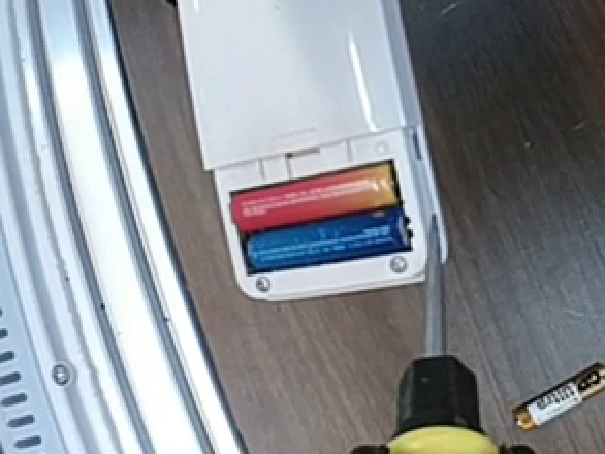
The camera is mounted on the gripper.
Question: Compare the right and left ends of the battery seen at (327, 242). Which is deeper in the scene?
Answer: the left end

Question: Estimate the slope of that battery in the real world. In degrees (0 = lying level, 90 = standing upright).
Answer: 16°

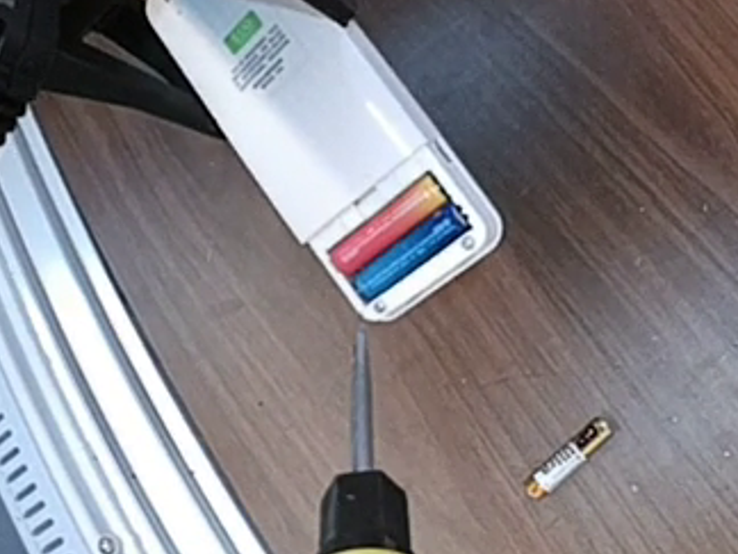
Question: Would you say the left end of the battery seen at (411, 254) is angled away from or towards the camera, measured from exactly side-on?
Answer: away

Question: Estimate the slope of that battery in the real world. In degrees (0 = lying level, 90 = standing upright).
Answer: 20°

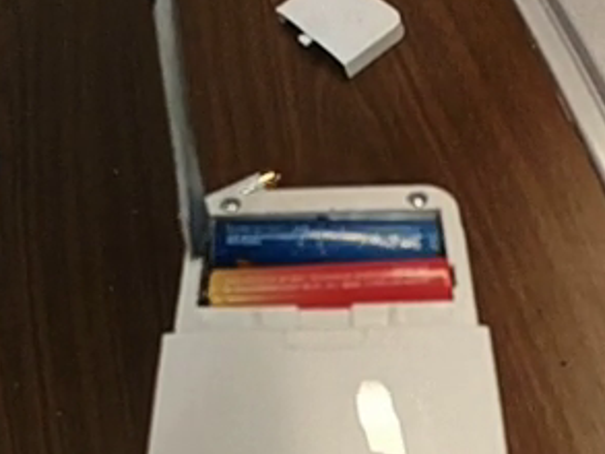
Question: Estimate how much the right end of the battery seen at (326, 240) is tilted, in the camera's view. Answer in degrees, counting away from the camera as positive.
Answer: 2

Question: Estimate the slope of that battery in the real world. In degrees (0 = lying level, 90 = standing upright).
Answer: 16°

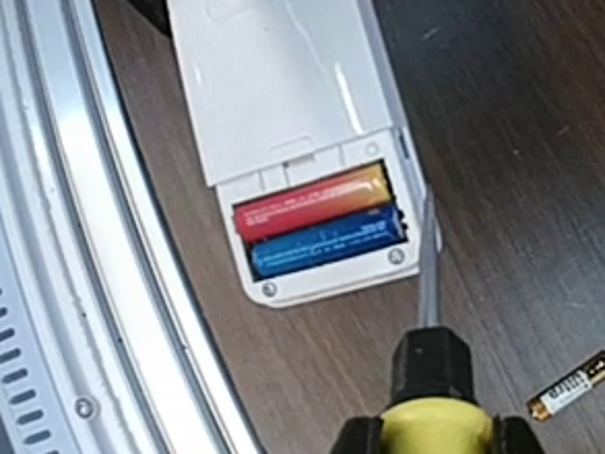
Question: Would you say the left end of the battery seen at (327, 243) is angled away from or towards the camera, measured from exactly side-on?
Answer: away

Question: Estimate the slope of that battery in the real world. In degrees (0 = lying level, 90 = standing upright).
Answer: 15°

